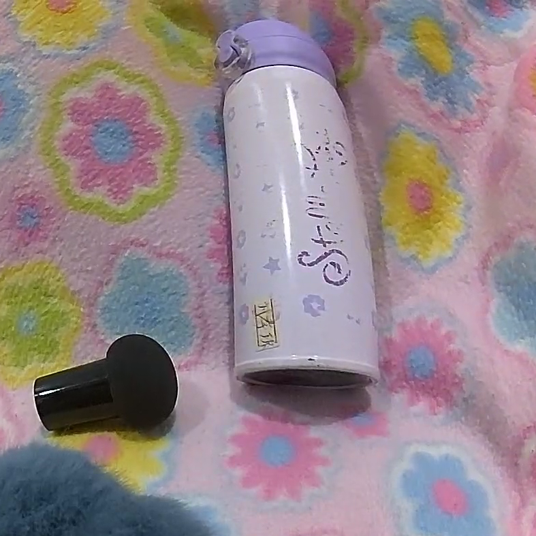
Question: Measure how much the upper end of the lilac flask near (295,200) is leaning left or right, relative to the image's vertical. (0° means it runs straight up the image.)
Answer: 7 degrees left.

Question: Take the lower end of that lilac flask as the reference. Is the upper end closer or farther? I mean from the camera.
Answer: Farther.

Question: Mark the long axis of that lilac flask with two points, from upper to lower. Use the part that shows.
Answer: (262,19) and (306,388)

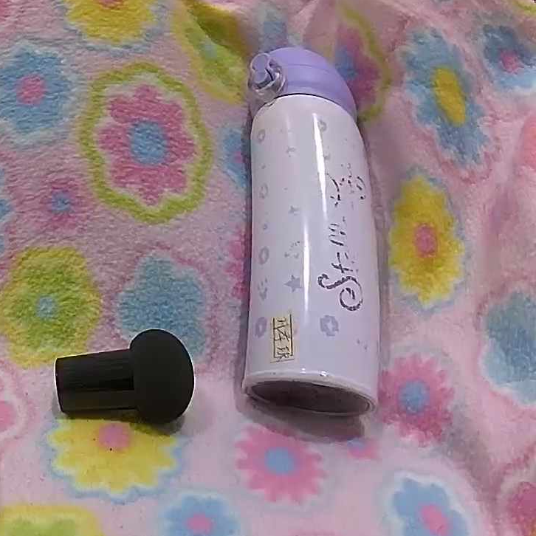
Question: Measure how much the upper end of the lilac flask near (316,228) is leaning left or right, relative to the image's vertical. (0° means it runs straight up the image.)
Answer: 4 degrees left.

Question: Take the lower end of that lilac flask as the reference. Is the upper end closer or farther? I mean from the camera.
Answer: Farther.

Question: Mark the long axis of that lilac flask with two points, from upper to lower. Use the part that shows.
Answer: (290,46) and (314,413)

